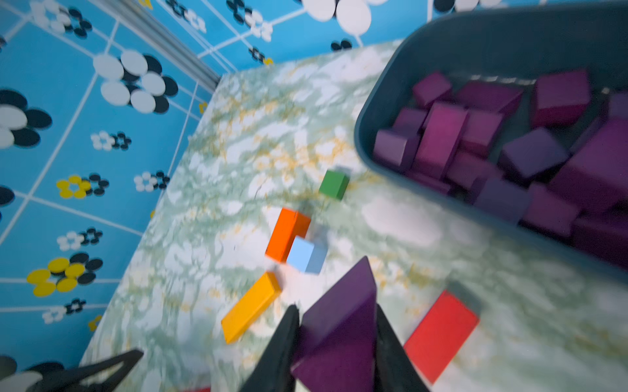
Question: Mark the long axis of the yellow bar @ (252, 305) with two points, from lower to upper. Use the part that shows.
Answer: (223, 339) and (277, 277)

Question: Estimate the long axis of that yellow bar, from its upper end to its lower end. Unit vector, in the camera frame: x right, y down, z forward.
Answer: x=-0.67, y=0.73, z=0.13

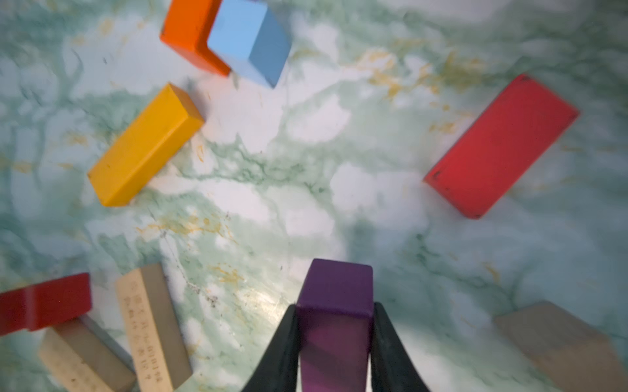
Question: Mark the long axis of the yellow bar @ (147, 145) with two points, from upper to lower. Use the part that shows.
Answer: (192, 98) and (93, 200)

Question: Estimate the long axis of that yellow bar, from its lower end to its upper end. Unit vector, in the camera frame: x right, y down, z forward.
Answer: x=0.77, y=-0.61, z=-0.19

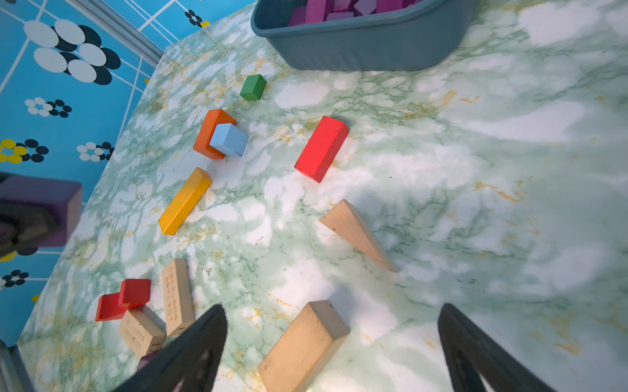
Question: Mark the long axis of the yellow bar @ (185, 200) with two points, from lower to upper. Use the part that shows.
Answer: (162, 233) and (206, 171)

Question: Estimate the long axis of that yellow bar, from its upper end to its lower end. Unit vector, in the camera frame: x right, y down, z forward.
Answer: x=-0.61, y=0.79, z=0.07

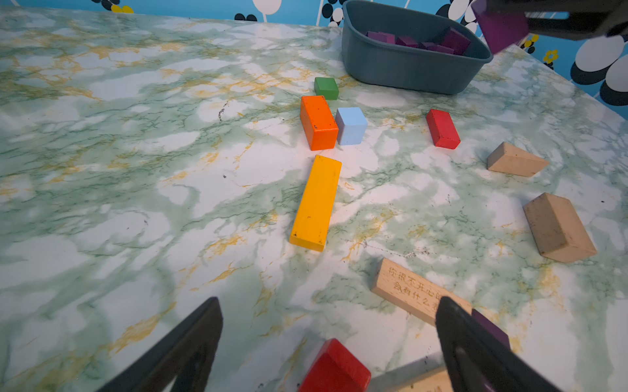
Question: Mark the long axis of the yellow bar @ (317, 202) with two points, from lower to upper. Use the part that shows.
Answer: (306, 248) and (328, 157)

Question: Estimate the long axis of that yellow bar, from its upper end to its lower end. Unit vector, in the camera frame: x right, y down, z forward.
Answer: x=-0.21, y=0.80, z=-0.56

